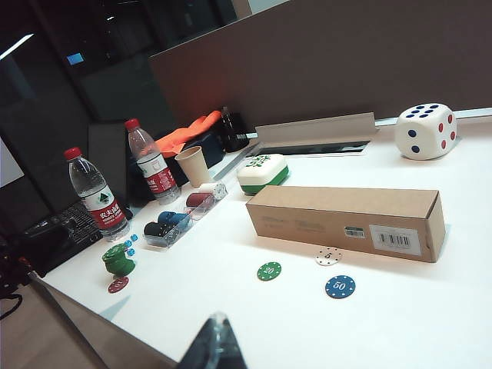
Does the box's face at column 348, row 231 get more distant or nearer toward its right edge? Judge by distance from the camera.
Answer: nearer
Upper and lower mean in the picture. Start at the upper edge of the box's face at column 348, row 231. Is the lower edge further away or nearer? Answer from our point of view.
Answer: further away
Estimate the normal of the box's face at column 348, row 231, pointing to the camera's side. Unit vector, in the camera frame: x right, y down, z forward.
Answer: (-0.60, 0.49, -0.63)
